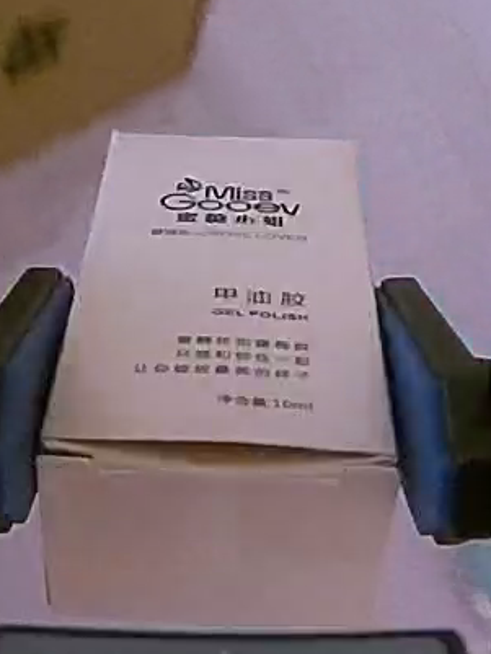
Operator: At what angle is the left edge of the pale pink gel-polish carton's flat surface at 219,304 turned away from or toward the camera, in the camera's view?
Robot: toward the camera by 4°
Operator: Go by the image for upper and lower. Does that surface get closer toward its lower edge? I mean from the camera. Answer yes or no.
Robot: yes
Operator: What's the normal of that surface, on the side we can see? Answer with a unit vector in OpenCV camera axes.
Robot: (0.05, -0.80, -0.60)
